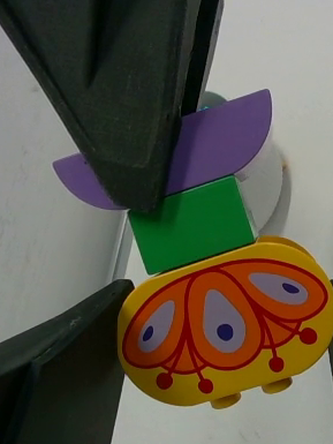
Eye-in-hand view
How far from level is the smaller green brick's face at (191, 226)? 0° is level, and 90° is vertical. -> 35°.
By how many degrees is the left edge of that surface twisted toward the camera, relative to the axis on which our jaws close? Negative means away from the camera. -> -4
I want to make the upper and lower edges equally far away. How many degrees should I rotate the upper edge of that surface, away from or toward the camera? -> Turn it toward the camera by 1°.
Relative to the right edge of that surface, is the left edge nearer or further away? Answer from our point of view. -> Further away.
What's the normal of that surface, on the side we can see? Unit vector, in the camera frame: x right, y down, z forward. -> (-0.24, -0.03, -0.97)
